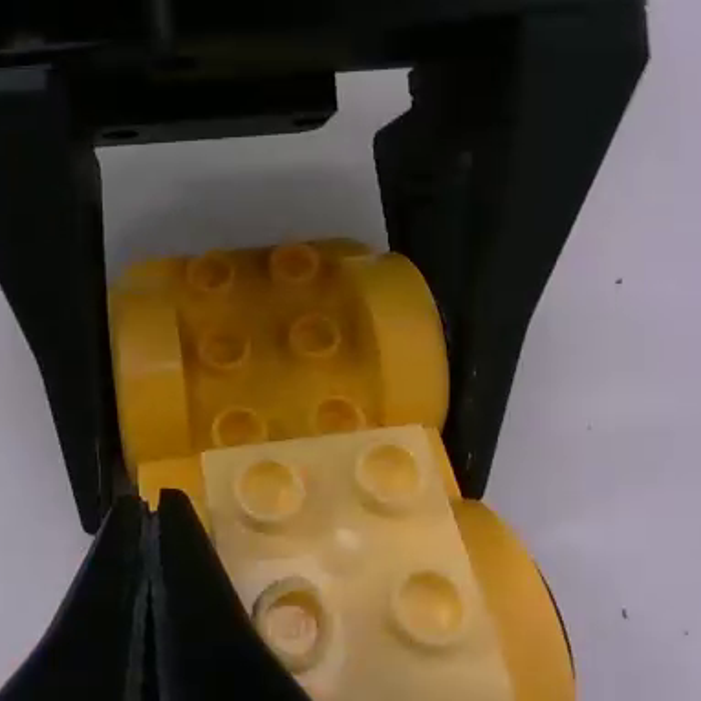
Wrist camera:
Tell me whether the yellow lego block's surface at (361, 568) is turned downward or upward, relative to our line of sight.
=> up
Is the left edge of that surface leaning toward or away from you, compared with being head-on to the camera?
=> toward
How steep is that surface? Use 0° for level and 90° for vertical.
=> 4 degrees
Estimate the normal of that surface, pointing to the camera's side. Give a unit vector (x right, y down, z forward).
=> x=0.22, y=-0.48, z=-0.85
